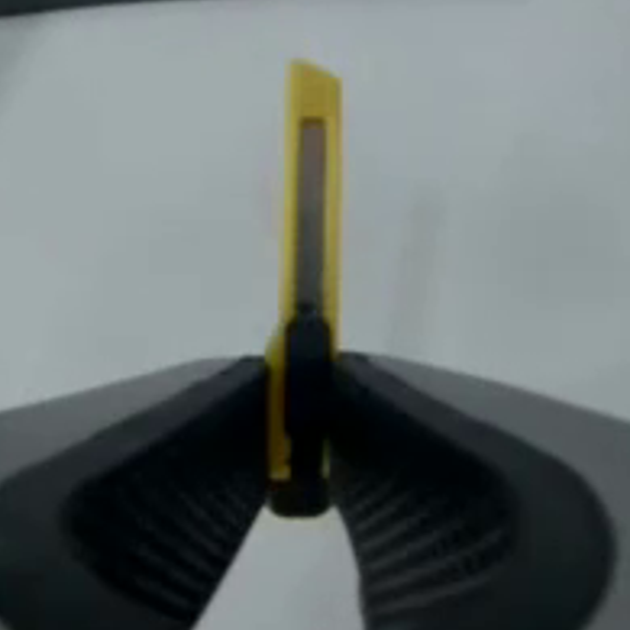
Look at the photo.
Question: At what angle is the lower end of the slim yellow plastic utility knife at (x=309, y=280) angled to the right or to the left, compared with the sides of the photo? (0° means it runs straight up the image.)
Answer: Left by 4°.

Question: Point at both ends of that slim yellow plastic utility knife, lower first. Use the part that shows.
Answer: (x=291, y=515) and (x=323, y=64)

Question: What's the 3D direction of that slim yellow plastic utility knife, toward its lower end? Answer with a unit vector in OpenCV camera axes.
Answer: x=-0.07, y=1.00, z=0.03

